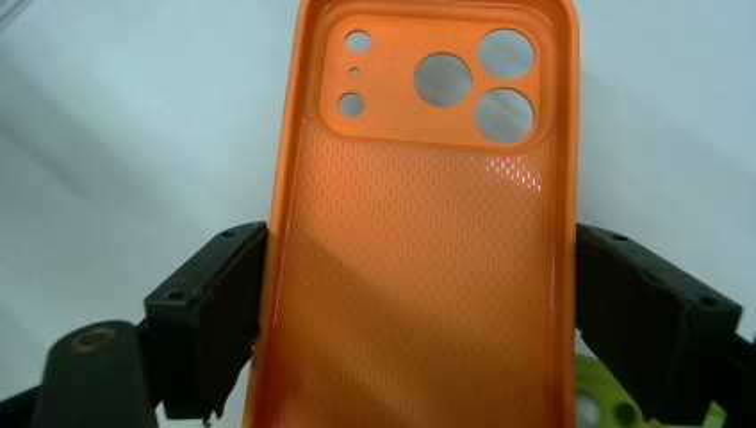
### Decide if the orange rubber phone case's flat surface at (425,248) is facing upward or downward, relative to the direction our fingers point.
Up

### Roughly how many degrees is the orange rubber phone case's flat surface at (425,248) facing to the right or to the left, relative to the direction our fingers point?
Left by 2°

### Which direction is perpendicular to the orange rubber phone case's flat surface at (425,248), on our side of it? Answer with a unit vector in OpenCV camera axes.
x=-0.02, y=-0.16, z=-0.99

